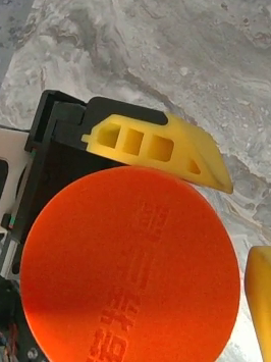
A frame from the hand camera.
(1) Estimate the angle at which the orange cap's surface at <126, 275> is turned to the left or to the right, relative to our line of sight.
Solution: to the left by 6°
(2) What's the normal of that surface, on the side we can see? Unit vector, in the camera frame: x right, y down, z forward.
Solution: [-0.08, 0.01, -1.00]
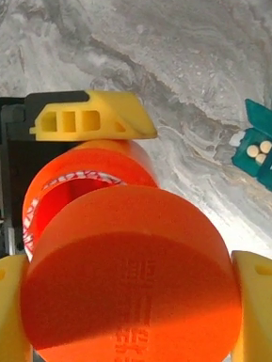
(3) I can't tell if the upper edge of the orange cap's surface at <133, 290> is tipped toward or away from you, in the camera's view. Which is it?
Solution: toward me
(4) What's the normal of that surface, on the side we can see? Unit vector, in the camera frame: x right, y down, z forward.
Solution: [0.02, 0.38, -0.92]
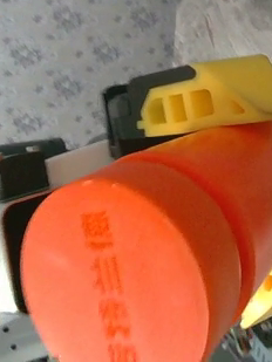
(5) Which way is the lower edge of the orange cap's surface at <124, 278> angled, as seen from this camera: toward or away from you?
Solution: away from me
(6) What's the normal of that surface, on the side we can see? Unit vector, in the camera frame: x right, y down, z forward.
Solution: [-0.54, 0.23, -0.81]
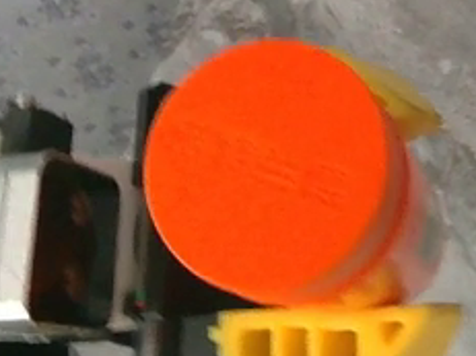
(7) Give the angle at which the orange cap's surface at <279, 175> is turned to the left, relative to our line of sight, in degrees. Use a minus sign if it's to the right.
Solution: 14
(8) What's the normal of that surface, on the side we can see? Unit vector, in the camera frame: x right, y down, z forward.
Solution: [-0.28, -0.14, -0.95]
